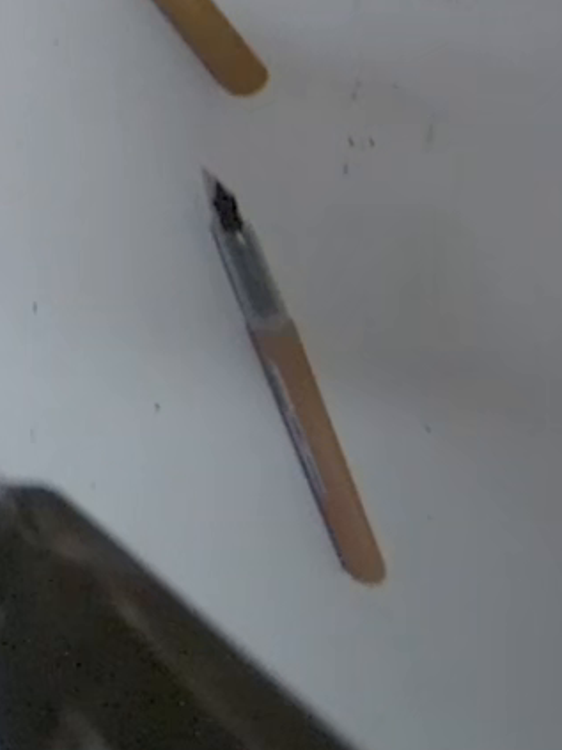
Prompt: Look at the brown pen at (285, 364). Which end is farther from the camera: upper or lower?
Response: Lower.

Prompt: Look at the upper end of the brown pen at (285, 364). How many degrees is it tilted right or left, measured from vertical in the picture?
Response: 21° left.

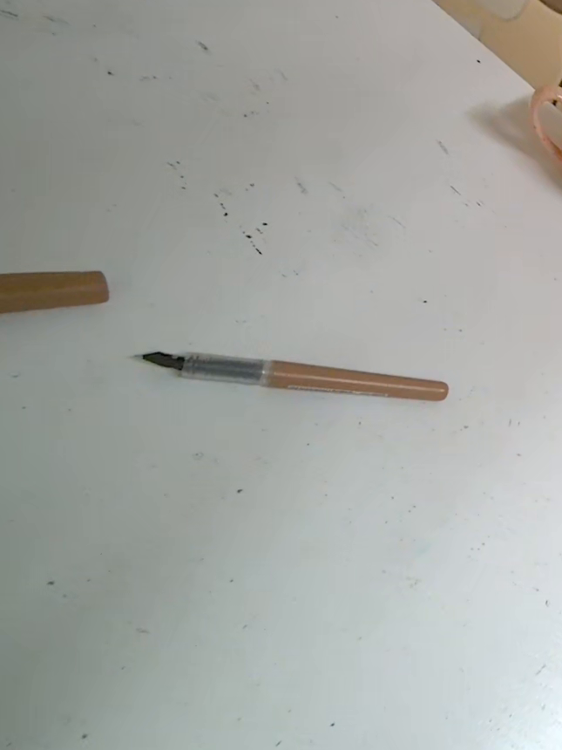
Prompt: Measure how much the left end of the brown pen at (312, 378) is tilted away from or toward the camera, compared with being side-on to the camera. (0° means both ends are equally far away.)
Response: 7° toward.

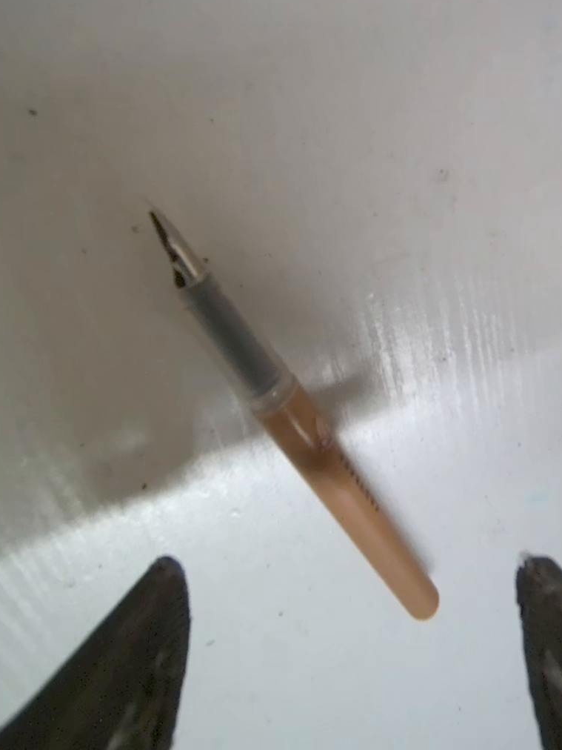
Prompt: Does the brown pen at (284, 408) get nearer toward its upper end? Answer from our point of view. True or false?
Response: True.

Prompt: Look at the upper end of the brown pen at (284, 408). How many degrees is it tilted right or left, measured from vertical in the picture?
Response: 35° left.

